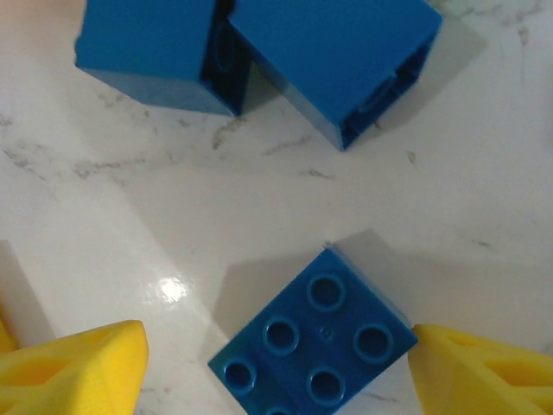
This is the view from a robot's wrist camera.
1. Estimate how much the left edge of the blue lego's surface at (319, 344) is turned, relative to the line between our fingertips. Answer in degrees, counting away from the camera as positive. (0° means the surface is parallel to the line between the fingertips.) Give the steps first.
Normal (right, down, forward): [-0.25, -0.04, -0.97]
Line between the fingertips: [1.00, 0.00, -0.01]
Result: 14
